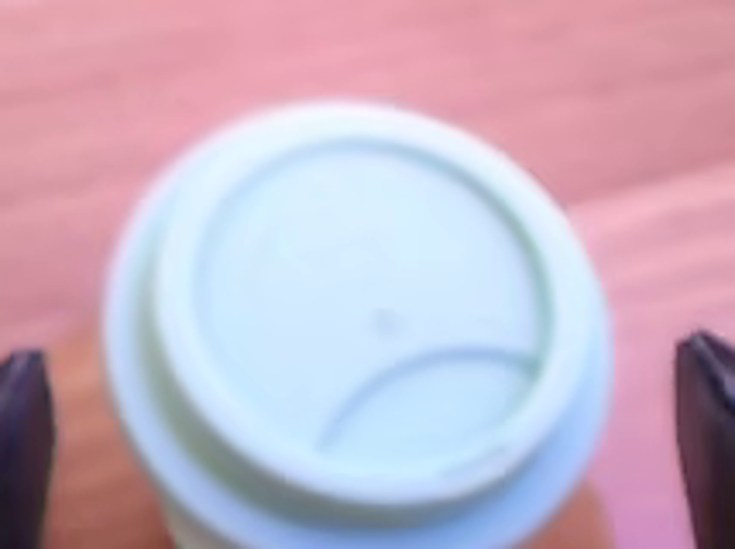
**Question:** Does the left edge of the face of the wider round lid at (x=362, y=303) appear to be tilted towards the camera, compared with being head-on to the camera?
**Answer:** Yep.

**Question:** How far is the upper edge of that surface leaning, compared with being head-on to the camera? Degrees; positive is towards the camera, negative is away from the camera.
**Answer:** -23

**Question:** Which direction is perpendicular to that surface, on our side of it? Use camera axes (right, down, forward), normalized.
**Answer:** (0.15, -0.41, -0.90)

